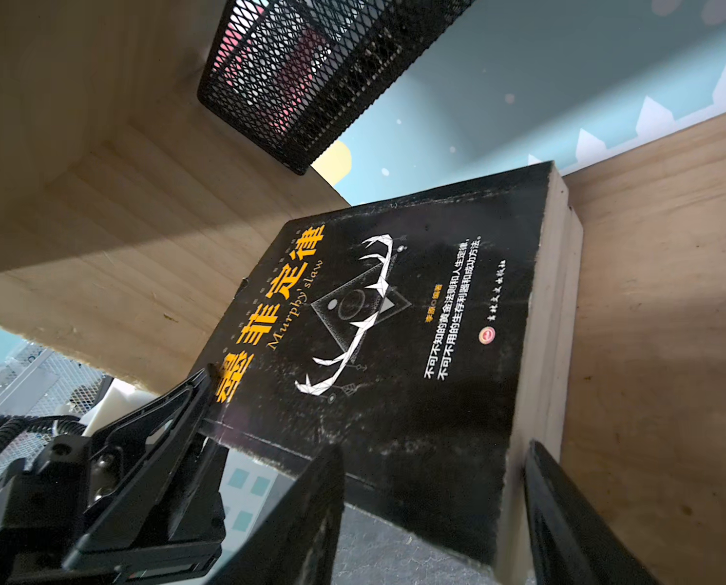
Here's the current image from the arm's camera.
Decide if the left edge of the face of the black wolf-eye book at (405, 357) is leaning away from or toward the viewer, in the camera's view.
Away.
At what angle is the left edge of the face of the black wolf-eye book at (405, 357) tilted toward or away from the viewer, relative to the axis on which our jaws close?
31° away.
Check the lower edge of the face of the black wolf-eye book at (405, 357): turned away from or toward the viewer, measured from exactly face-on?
Toward.
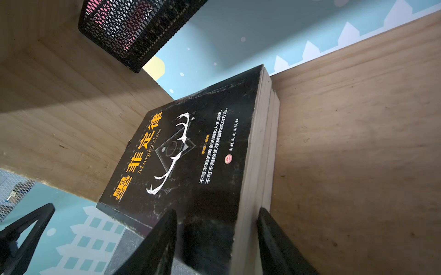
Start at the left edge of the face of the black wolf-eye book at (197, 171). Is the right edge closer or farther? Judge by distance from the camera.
Closer.
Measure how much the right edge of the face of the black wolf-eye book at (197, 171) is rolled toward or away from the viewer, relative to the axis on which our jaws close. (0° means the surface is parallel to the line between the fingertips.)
37° toward.
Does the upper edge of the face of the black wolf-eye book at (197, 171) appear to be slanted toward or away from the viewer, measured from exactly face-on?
Away.
